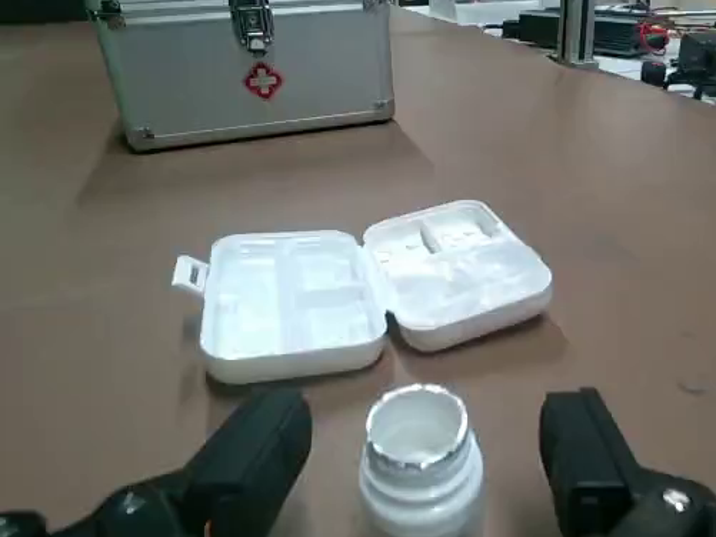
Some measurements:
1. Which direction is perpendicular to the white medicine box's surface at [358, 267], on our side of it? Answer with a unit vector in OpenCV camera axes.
(-0.11, -0.87, -0.48)
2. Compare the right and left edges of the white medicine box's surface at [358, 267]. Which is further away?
left
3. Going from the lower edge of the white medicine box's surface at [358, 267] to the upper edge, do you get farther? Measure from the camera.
yes
